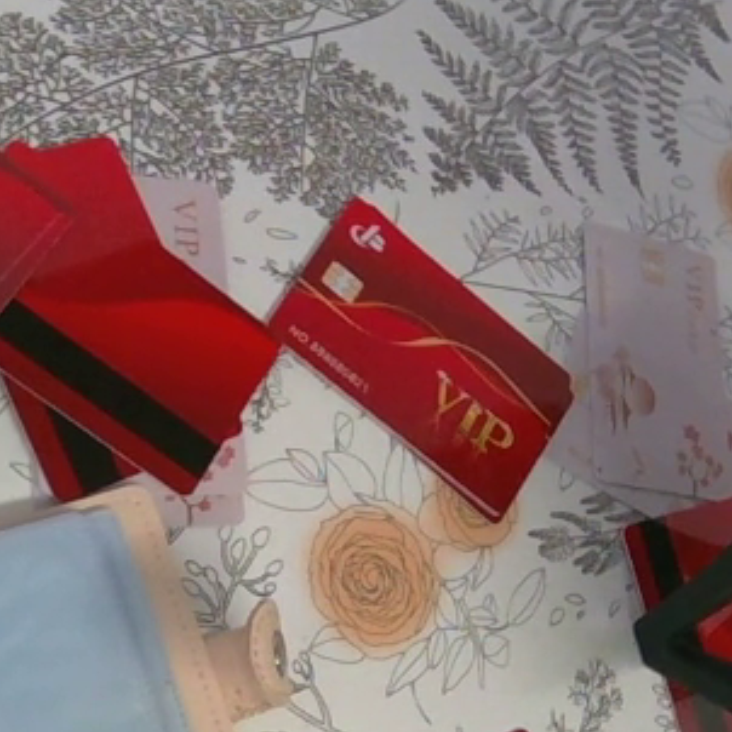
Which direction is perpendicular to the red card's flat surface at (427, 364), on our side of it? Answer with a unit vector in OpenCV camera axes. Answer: [0.48, -0.34, -0.81]
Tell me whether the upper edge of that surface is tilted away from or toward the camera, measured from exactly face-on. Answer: away
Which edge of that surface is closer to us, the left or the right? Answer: left
